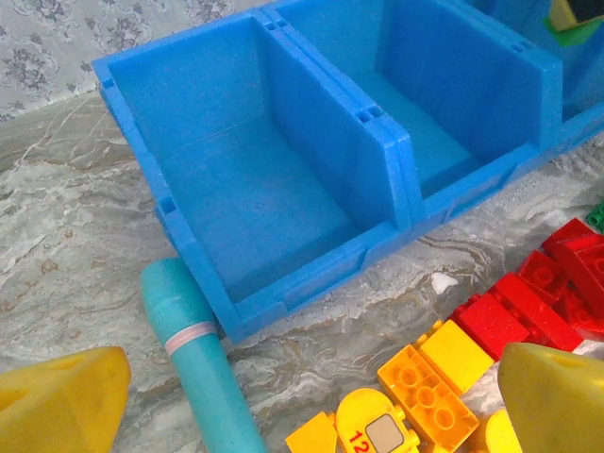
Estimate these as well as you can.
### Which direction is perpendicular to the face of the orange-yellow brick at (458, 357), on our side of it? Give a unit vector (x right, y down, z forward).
x=-0.06, y=-0.51, z=-0.86

